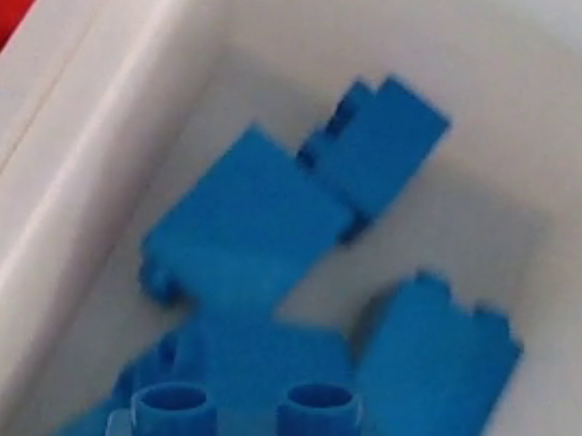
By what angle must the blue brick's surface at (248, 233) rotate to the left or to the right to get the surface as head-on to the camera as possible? turn it left by 5 degrees
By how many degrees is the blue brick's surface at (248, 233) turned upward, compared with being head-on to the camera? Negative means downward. 14
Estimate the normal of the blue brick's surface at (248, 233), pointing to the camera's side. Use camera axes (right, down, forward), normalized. (0.13, -0.26, -0.96)
